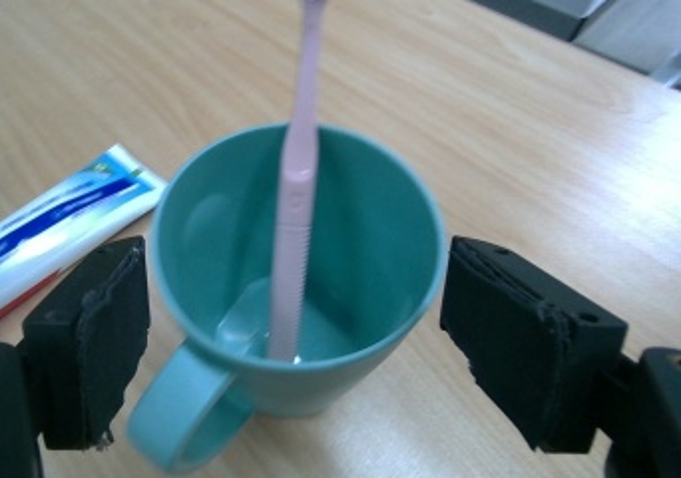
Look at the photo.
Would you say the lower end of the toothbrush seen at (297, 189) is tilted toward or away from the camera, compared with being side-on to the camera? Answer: away
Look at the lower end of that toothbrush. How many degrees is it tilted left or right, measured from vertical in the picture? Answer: 6° left
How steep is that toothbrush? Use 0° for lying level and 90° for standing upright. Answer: 47°
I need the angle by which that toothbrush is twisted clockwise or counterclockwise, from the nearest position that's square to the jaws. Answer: 4° clockwise
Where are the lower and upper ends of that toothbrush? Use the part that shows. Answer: (279, 361) and (316, 0)
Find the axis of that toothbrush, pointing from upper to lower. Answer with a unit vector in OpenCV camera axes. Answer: (-0.13, 0.96, 0.23)
